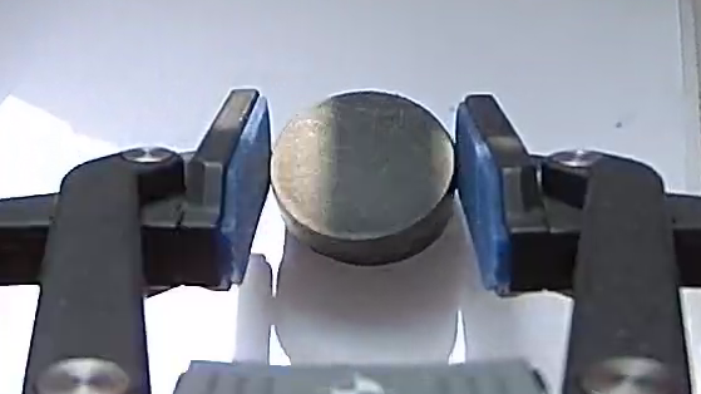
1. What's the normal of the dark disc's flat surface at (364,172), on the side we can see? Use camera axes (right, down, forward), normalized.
[-0.09, -0.52, -0.85]
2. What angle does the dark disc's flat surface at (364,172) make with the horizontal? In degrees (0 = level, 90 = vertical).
4 degrees
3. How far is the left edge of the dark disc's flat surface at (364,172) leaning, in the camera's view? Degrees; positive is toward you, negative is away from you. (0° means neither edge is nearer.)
-5
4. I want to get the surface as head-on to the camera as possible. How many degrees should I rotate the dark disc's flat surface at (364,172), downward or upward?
turn it 33 degrees down
